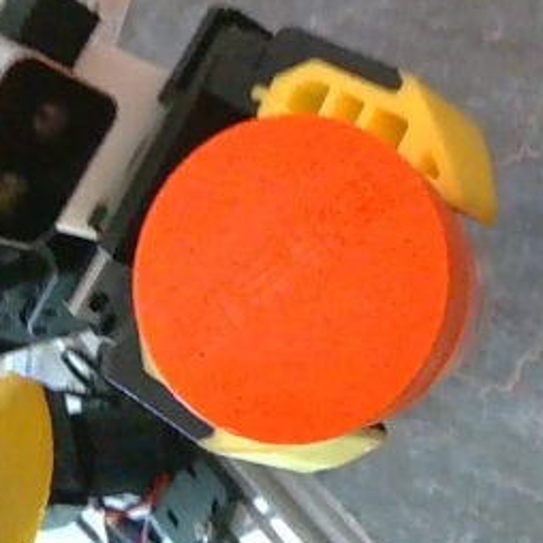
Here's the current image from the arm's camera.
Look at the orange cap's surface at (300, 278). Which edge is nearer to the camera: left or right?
the right edge
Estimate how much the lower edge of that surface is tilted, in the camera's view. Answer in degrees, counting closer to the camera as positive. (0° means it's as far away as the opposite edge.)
2
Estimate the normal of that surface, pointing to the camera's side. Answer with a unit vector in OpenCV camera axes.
(-0.26, -0.05, -0.97)
